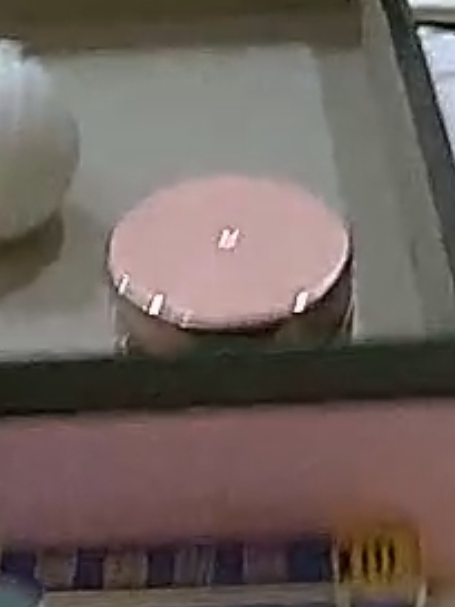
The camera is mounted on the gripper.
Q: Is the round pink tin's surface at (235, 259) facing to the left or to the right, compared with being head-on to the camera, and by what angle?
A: 4° left
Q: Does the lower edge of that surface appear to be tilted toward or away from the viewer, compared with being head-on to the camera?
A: Toward
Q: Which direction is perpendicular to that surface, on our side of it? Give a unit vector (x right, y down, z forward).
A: (-0.05, -0.74, -0.67)
